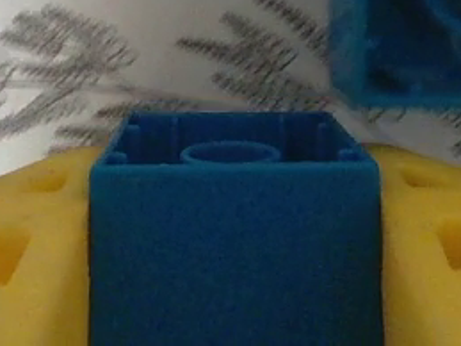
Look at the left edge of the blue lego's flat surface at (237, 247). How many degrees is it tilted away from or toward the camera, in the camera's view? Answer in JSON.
{"direction": "toward", "degrees": 1}
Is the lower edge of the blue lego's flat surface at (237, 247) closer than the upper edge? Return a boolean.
false
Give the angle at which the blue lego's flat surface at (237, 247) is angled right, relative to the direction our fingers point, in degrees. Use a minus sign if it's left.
0
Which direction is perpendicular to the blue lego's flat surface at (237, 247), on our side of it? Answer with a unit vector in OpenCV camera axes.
[0.00, 0.20, -0.98]
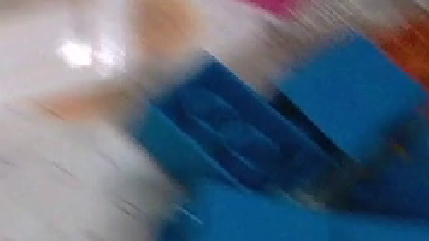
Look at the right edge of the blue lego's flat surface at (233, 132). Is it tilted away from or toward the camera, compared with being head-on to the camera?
away
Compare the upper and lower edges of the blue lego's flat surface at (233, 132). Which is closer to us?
lower
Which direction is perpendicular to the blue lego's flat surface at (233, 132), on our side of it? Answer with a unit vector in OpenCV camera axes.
[0.33, -0.42, -0.84]
